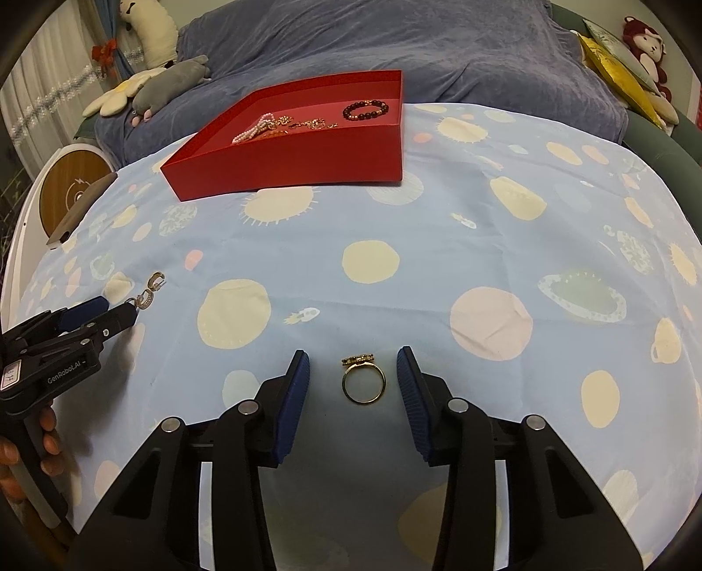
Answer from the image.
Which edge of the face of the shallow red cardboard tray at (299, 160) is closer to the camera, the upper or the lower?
upper
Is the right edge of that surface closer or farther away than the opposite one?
closer
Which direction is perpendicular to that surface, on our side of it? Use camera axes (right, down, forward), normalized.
x=-0.16, y=0.83, z=-0.54
